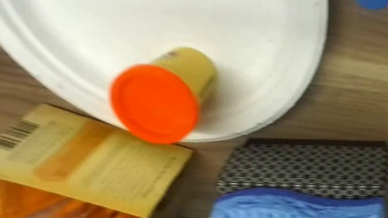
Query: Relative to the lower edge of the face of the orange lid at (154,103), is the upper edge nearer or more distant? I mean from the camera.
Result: nearer
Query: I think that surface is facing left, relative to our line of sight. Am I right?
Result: yes
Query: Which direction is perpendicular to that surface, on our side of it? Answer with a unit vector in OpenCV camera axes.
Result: x=-0.41, y=0.42, z=-0.81
